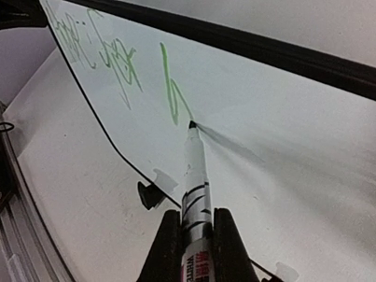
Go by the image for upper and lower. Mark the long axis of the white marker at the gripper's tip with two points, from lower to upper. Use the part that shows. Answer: [198, 281] and [196, 121]
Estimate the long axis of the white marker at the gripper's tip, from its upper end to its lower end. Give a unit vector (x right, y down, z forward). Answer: (-0.02, 0.53, -0.85)
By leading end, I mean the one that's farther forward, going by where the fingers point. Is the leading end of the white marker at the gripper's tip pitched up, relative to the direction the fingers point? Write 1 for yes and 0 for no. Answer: 0
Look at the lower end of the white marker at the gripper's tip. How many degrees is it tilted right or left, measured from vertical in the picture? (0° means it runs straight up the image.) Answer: Right by 1°
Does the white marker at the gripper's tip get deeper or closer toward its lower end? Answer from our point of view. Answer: Closer
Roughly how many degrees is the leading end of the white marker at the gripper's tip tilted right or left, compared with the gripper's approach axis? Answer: Left by 1°
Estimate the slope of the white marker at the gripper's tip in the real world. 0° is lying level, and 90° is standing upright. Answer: 27°
